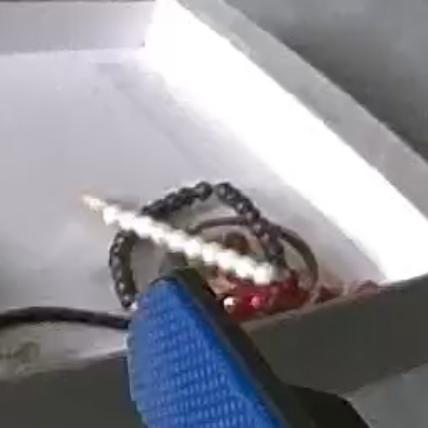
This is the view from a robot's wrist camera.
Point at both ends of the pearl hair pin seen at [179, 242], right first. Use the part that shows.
[278, 284] and [79, 200]
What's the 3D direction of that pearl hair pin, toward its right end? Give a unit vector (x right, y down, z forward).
(0.81, 0.31, -0.49)
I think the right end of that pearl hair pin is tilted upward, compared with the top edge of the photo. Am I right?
no
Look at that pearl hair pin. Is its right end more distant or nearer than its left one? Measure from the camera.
nearer
